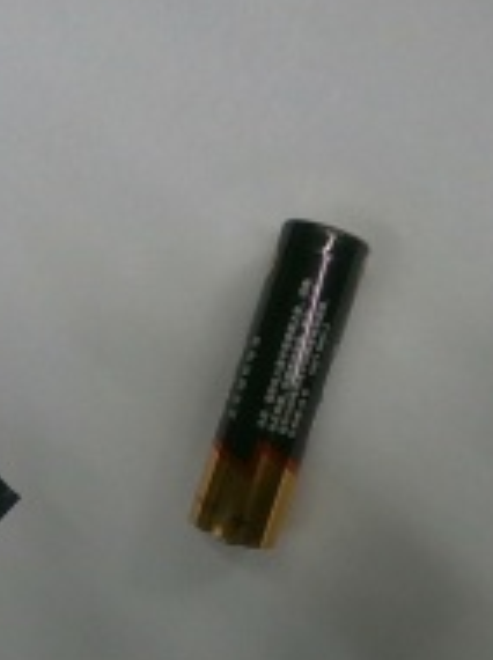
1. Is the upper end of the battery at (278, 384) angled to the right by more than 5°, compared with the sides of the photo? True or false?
true
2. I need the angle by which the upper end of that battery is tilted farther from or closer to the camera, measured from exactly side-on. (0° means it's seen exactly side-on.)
4° closer to the camera
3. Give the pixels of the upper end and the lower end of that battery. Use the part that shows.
(330, 227) and (226, 542)
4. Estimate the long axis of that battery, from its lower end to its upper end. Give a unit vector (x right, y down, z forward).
[0.31, -0.95, -0.01]
